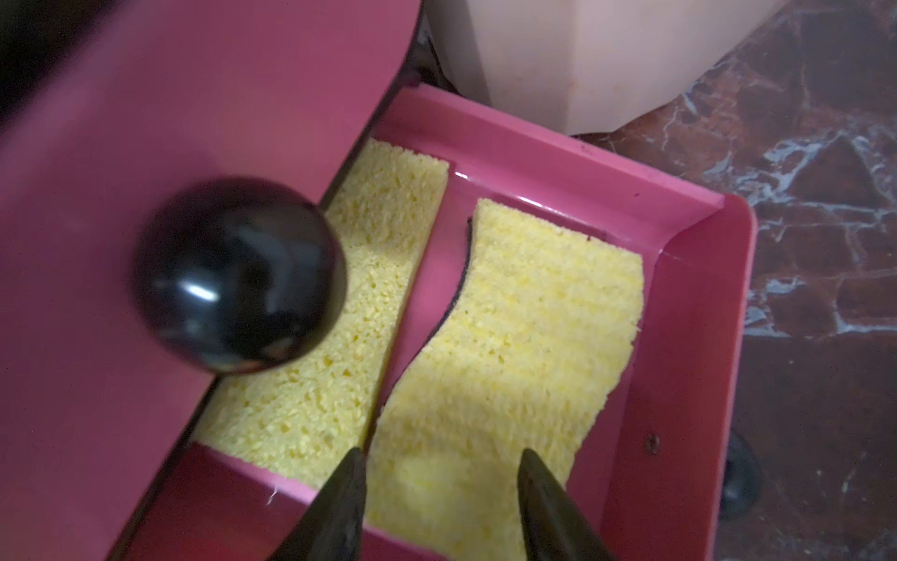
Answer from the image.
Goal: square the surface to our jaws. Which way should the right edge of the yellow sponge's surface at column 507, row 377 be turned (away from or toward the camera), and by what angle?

0°.

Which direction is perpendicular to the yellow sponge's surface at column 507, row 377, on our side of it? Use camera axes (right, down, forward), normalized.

(0.03, -0.24, -0.97)

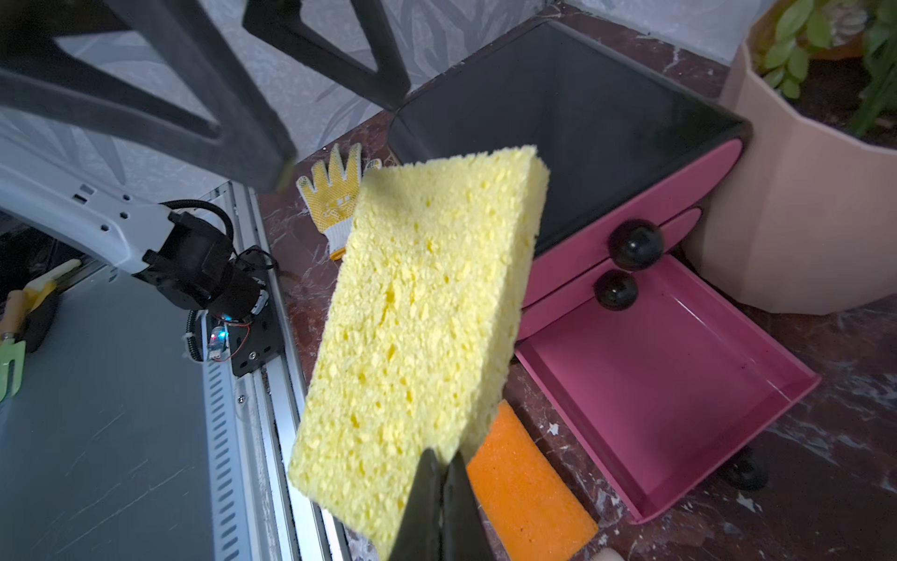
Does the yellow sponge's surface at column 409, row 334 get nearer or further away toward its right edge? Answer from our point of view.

Nearer.

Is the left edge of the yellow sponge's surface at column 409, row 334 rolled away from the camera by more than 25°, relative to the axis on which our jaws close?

Yes.

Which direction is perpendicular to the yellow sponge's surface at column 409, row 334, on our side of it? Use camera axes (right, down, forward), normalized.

(-0.54, -0.25, -0.81)

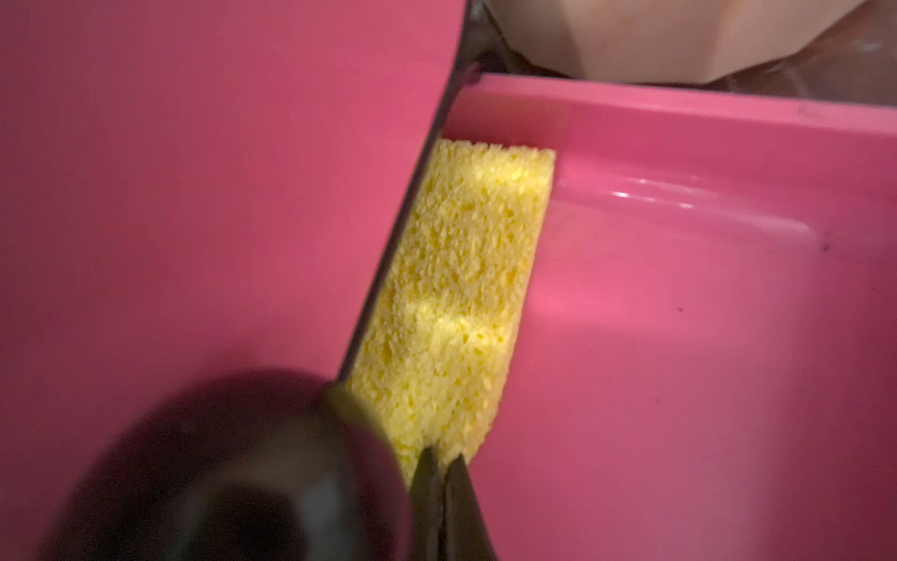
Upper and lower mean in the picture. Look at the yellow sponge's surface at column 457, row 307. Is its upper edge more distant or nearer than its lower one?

More distant.

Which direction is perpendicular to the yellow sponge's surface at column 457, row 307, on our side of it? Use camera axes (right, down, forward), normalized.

(-0.23, -0.22, -0.95)

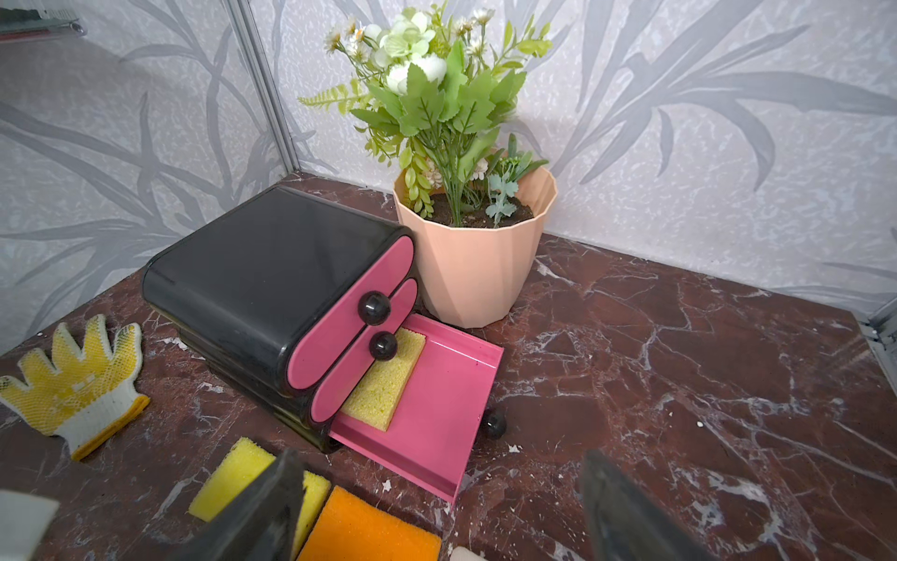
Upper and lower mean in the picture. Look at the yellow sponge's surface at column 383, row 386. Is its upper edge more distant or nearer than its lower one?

More distant.

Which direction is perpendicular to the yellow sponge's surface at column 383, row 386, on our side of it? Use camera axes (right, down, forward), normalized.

(0.06, -0.68, -0.73)

